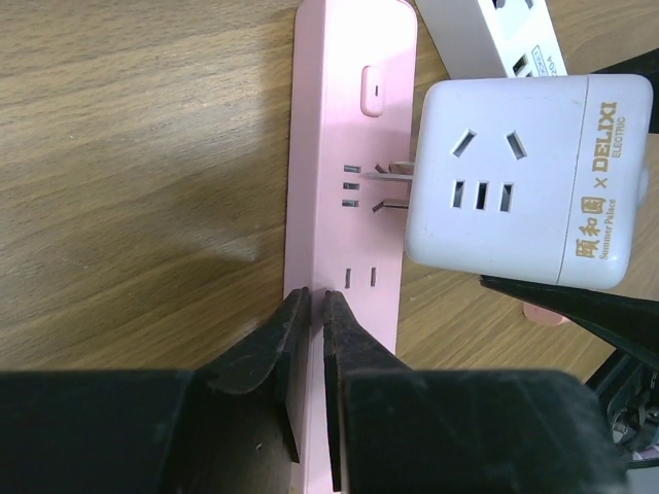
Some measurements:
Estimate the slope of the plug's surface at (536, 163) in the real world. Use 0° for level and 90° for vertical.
56°.
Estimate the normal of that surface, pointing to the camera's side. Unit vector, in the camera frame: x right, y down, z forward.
[-0.37, -0.05, -0.93]
